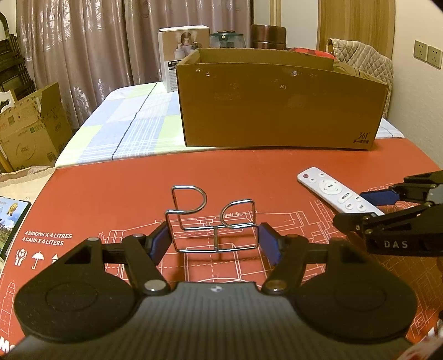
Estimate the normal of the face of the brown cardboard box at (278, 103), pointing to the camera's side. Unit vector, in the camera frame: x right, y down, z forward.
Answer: [-0.01, 0.68, -0.73]
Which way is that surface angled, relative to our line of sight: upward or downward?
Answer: Down.
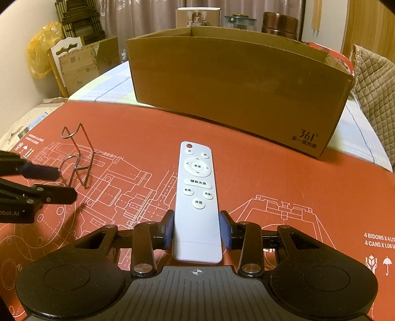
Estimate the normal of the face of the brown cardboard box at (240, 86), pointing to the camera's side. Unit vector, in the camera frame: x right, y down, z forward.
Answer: [-0.48, 0.65, -0.59]
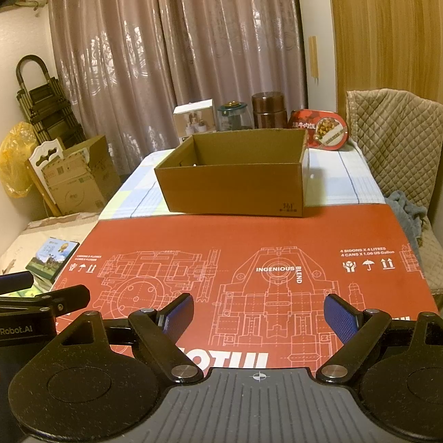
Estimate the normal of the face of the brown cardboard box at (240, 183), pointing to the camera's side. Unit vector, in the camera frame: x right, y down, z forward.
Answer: [-0.31, 0.65, -0.70]
